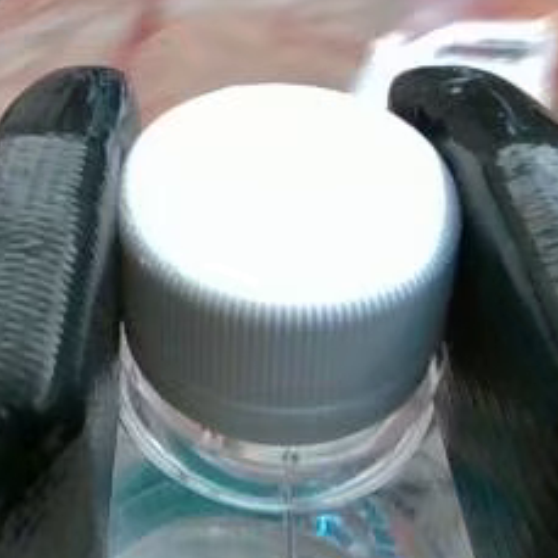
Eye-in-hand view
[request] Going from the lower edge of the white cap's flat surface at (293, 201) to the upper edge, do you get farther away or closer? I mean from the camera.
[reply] farther away
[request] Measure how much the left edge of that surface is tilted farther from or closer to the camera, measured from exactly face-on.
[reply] 0°
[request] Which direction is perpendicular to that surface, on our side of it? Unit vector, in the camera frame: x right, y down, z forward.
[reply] x=0.00, y=-0.71, z=-0.71
